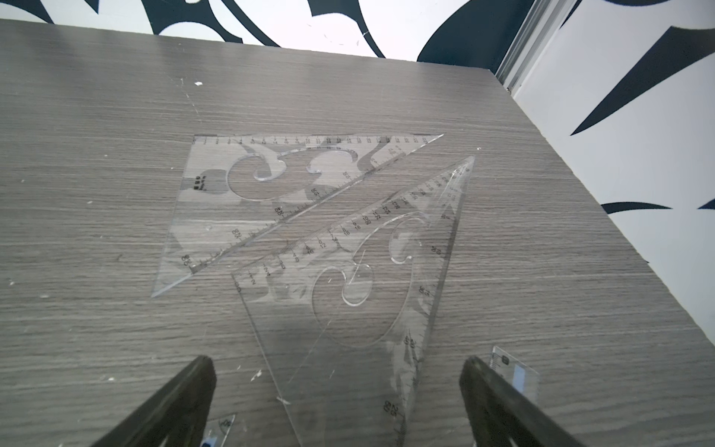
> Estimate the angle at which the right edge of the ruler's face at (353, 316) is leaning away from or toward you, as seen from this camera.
Away by 8°
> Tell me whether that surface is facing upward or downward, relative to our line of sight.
Up
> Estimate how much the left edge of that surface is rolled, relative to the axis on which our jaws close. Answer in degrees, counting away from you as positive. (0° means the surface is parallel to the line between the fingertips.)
-6
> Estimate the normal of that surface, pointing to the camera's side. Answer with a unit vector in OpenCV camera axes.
x=0.14, y=-0.60, z=-0.79
